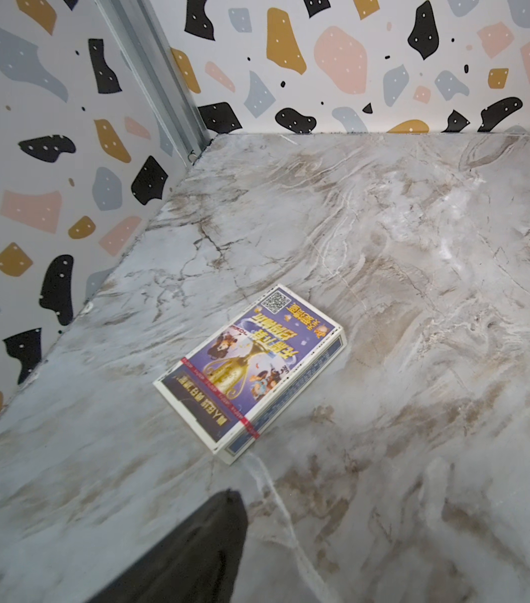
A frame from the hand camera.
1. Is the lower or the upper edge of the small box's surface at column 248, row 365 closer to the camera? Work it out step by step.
Normal (right, down, forward): x=-0.29, y=-0.67, z=-0.68
Result: lower
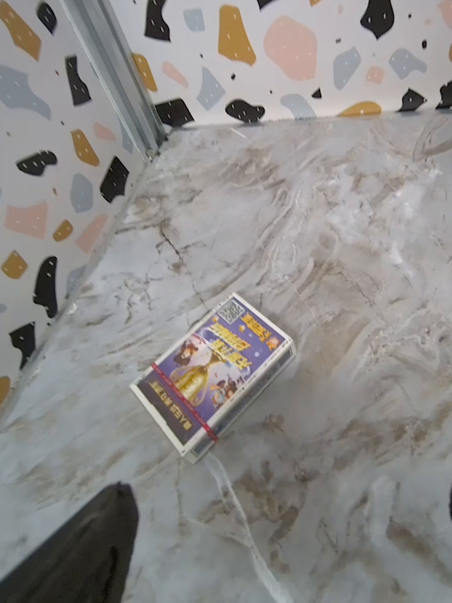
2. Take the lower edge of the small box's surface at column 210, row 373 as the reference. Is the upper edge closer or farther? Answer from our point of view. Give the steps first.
Normal (right, down, forward): x=-0.27, y=-0.60, z=-0.76
Result: farther
